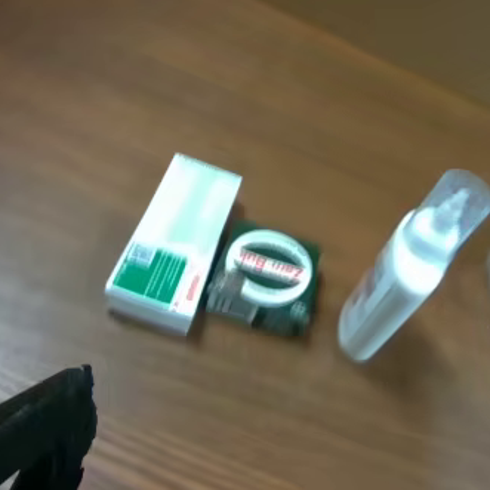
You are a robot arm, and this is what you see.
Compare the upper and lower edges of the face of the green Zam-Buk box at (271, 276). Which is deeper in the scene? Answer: The upper edge.
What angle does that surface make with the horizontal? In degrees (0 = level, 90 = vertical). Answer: 3°.
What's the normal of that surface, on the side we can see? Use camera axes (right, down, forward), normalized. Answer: [0.15, -0.59, -0.79]
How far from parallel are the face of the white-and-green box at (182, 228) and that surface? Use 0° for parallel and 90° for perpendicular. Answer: 3°.
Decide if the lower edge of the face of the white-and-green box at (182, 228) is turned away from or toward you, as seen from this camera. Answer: Toward me.
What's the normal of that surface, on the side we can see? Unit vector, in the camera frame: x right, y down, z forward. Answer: [0.21, -0.59, -0.78]
